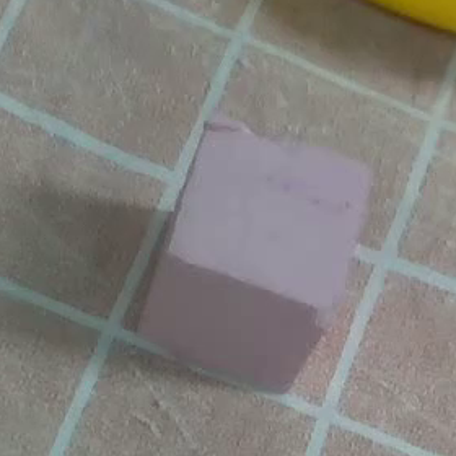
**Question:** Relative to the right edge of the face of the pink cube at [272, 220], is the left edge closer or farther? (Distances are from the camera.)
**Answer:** Closer

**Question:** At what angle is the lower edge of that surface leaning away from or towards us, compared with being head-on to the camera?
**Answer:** Towards by 35°

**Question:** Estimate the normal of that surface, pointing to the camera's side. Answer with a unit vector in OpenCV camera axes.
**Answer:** [0.24, -0.55, -0.80]

